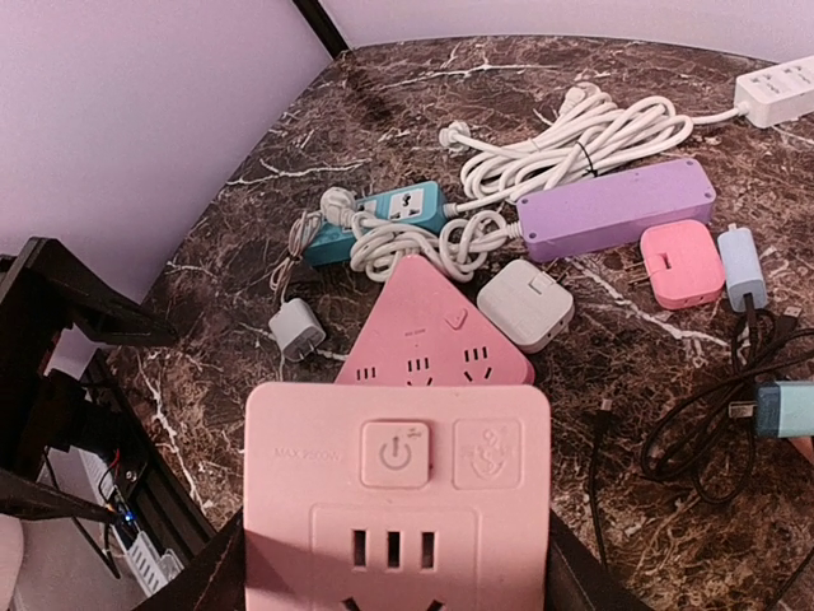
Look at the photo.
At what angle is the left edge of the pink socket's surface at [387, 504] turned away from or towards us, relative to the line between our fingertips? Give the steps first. Normal (right, down, forward): (0.00, -0.23, -0.97)
Line between the fingertips: (1.00, -0.01, 0.02)
Result: away by 1 degree
